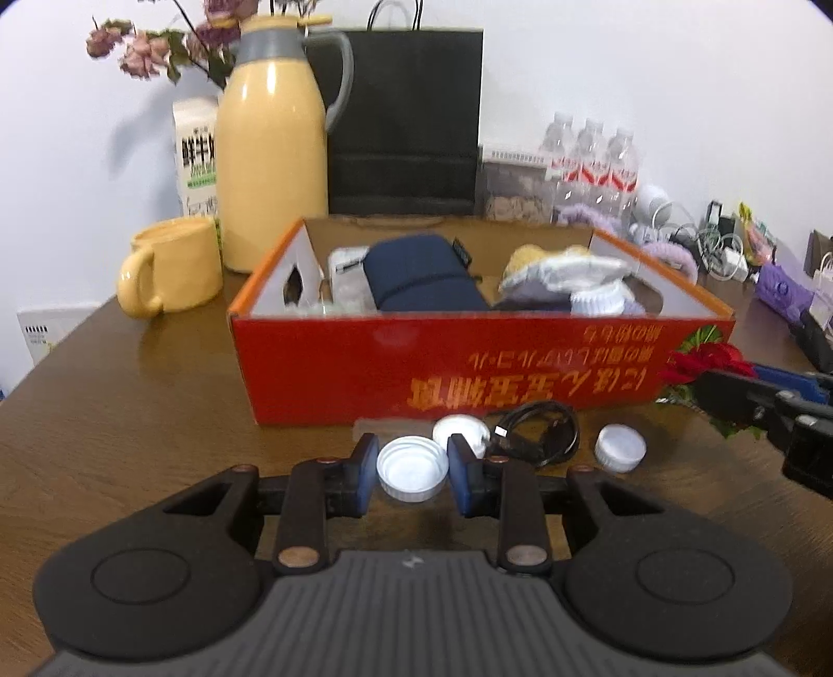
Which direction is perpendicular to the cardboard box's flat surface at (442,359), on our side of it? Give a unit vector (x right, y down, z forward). [0.11, 0.54, -0.84]
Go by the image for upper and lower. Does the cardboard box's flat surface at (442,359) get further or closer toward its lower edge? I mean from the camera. Further.
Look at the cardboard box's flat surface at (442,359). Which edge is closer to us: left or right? The left edge.
